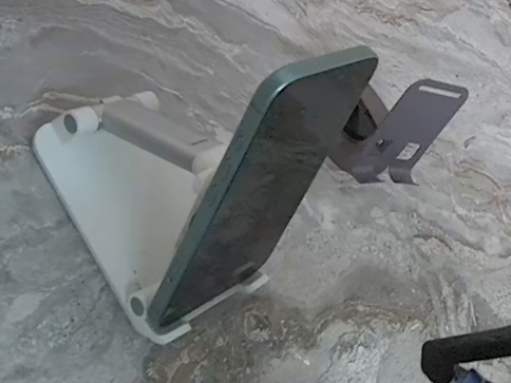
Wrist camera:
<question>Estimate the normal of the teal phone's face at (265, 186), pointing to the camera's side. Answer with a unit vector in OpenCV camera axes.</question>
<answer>x=0.65, y=0.67, z=-0.36</answer>
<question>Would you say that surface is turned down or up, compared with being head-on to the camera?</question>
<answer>down</answer>
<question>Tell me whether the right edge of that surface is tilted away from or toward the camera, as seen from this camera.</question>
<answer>away</answer>
